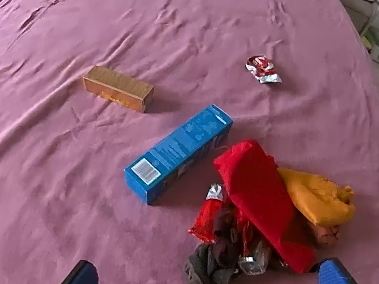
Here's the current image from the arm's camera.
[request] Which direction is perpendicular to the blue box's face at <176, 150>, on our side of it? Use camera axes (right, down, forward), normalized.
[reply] [0.12, -0.55, -0.82]
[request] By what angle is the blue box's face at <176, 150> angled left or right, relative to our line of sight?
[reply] 5° right.
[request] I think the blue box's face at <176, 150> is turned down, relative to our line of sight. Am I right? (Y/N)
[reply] N
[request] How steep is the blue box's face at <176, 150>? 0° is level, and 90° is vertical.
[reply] 1°.
